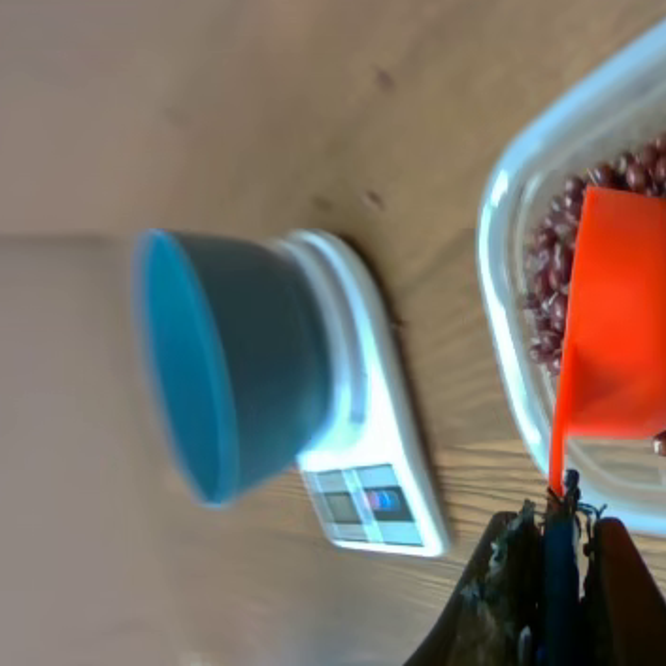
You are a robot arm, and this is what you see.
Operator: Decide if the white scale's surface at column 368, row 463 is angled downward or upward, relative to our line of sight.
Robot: downward
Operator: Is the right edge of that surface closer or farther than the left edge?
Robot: closer
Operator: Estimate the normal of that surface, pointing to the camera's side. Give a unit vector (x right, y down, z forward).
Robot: x=-0.88, y=0.22, z=-0.43
